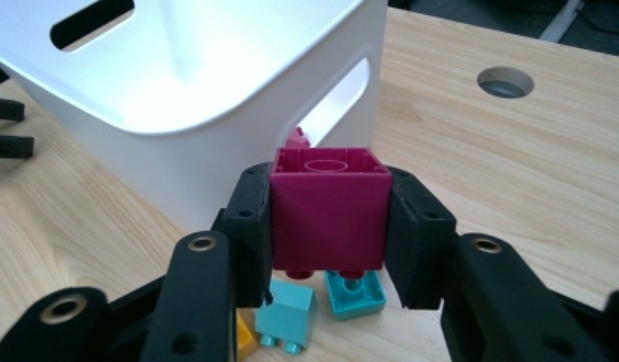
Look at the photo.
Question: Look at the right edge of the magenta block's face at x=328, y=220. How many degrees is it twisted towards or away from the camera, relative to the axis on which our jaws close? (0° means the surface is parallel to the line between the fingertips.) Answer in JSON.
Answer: {"direction": "towards", "degrees": 2}

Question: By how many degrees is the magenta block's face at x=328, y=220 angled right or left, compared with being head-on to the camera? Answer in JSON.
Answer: {"direction": "right", "degrees": 3}

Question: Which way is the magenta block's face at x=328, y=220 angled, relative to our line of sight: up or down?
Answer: down

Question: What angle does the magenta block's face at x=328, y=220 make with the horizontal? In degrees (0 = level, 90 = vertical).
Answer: 53 degrees

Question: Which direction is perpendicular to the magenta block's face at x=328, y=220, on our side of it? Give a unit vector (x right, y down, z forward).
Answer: (0.00, 0.29, -0.96)

